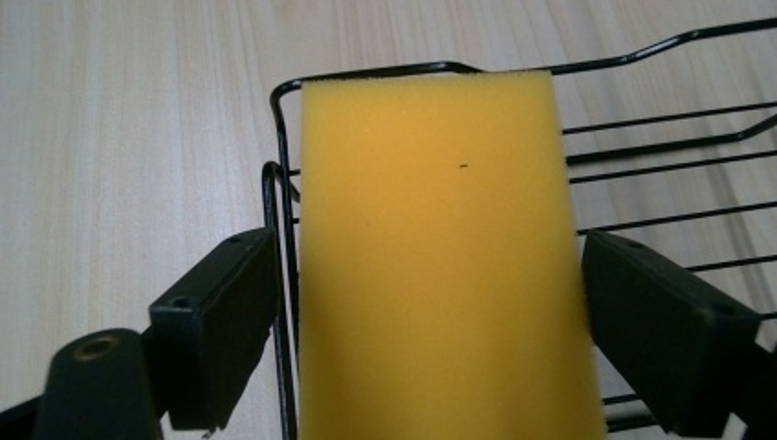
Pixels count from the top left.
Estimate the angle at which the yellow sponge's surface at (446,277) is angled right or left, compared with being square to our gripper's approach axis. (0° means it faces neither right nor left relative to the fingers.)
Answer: left by 2 degrees
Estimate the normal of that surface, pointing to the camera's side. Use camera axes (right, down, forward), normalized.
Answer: [-0.03, -0.23, -0.97]
